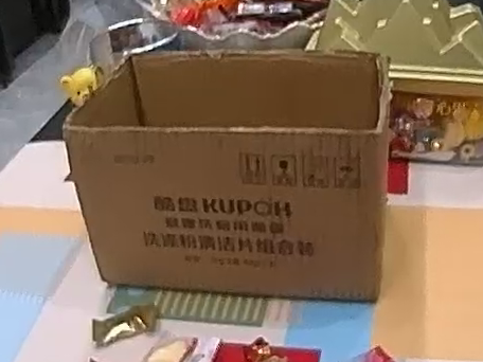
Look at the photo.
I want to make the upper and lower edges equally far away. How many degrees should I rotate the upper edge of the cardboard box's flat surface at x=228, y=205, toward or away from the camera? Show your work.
Normal (right, down, forward): [-0.22, 0.54, -0.81]
Result: turn it away from the camera by 36 degrees
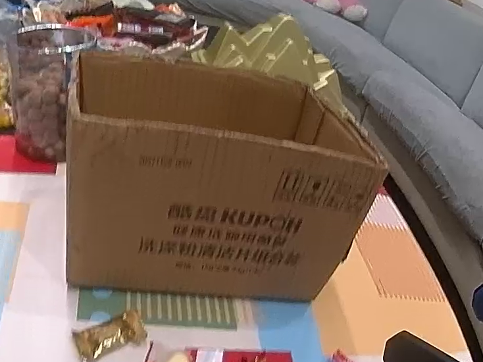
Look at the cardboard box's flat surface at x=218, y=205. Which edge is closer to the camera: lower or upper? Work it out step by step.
Normal (right, down, forward): [0.24, 0.58, -0.77]
Result: upper
